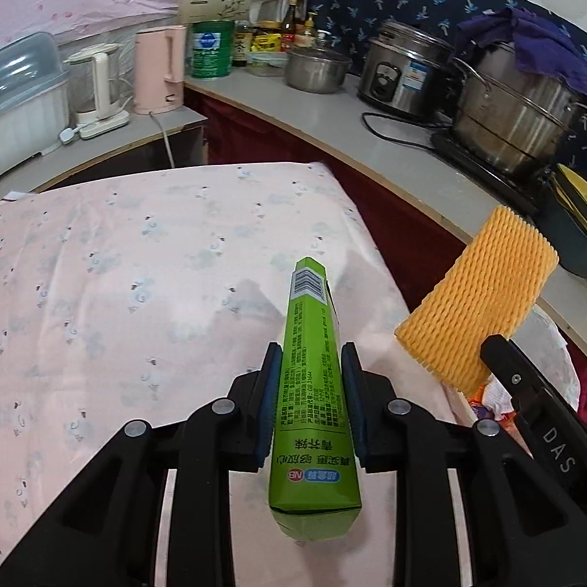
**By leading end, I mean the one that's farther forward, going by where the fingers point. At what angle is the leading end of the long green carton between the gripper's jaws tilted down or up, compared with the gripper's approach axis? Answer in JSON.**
{"direction": "up", "degrees": 13}

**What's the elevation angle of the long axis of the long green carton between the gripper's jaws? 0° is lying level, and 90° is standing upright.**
22 degrees

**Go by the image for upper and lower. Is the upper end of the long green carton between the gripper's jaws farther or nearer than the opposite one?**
farther

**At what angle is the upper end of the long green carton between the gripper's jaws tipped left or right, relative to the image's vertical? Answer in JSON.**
{"direction": "none", "degrees": 0}

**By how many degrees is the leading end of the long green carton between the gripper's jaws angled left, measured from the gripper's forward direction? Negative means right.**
0

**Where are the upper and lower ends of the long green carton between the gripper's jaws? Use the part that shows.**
x=311, y=257 and x=312, y=537

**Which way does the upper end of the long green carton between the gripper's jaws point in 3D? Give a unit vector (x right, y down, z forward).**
[0.05, -0.53, 0.85]

